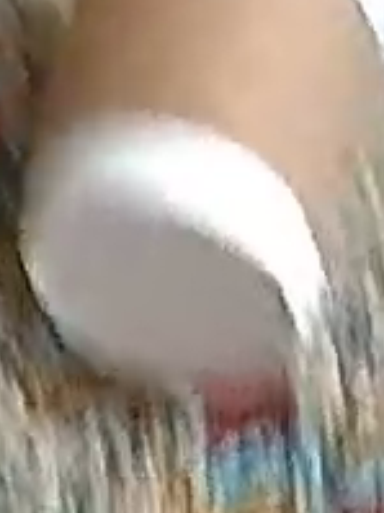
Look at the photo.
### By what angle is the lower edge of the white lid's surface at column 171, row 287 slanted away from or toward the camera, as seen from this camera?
away by 51 deg

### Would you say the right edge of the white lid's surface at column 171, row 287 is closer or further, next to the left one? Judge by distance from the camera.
closer

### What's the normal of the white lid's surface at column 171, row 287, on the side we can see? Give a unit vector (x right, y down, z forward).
x=-0.21, y=0.75, z=-0.63

